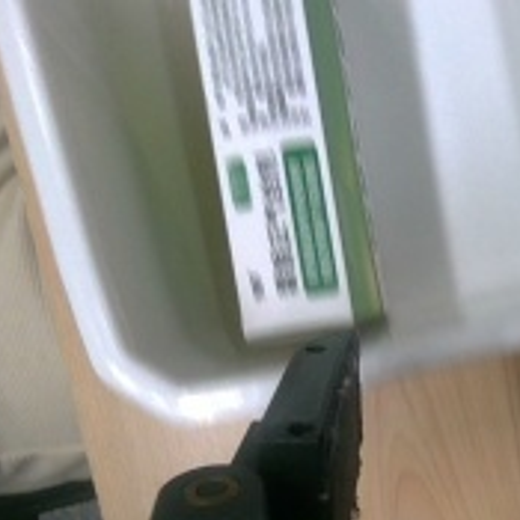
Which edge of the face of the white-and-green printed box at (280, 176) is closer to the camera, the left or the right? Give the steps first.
Normal (right, down, forward): (-0.22, -0.05, -0.97)
Result: right

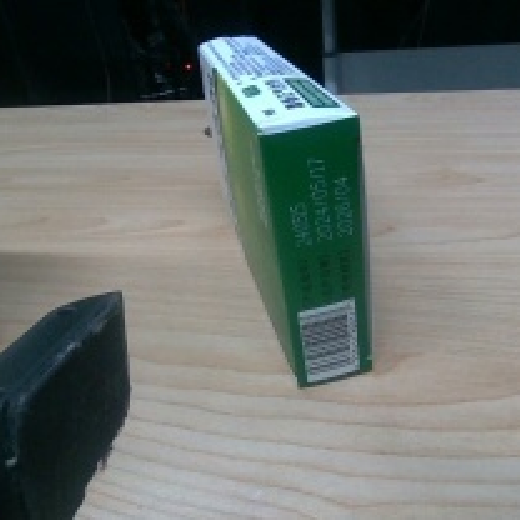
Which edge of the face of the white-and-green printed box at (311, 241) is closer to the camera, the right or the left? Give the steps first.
Normal (right, down, forward): (0.16, 0.48, -0.86)
Result: left

